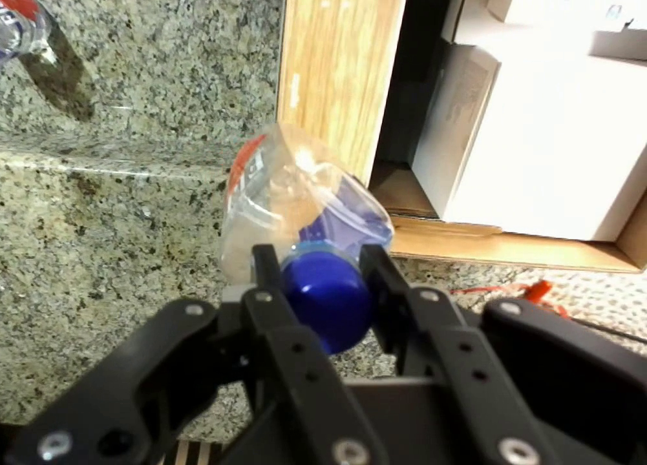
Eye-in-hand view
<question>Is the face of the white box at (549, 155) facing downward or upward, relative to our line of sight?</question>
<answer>Down.</answer>
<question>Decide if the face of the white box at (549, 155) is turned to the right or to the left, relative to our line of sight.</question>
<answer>Right.</answer>
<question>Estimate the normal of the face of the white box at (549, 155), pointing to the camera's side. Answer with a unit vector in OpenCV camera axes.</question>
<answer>[0.08, 0.51, -0.85]</answer>
